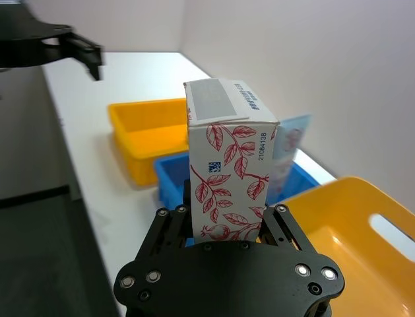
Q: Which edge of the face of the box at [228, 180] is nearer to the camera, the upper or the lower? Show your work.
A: Normal (right, down, forward): [0.06, 0.49, -0.87]
Result: upper
